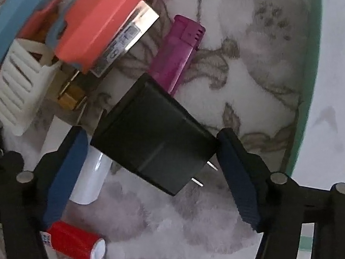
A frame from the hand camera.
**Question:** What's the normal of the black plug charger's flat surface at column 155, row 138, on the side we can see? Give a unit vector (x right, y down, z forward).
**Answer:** (0.22, 0.34, -0.91)

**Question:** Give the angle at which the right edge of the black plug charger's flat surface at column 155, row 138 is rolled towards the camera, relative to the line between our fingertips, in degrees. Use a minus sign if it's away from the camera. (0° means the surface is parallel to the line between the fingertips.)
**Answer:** -7

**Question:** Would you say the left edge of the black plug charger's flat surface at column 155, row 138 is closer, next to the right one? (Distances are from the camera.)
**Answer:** Yes.

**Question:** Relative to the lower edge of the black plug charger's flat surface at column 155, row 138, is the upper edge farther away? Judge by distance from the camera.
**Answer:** No.

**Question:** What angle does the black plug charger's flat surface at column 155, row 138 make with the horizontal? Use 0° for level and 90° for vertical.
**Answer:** 28 degrees.

